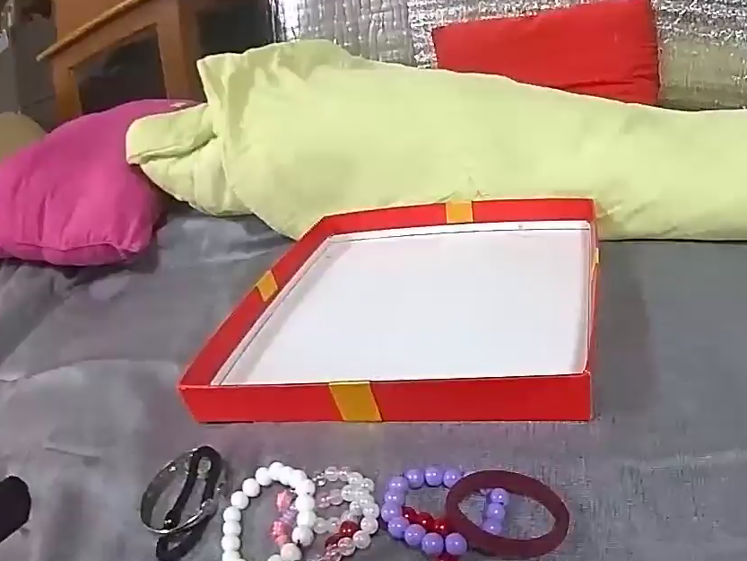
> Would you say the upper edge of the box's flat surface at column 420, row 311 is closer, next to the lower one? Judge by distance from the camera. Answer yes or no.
No
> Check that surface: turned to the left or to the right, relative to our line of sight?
Left
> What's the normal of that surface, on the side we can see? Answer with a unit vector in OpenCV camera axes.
x=-0.23, y=-0.88, z=-0.42
